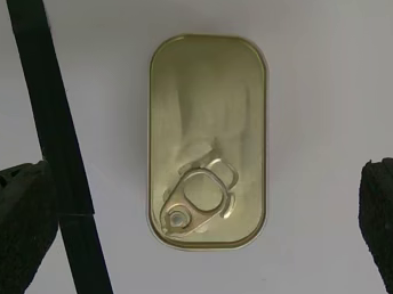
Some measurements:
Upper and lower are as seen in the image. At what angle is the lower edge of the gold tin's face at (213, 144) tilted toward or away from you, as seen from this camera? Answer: 1° away from me
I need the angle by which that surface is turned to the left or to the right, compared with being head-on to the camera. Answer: 3° to the right
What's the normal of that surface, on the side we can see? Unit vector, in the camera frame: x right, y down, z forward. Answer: [0.01, 0.02, -1.00]
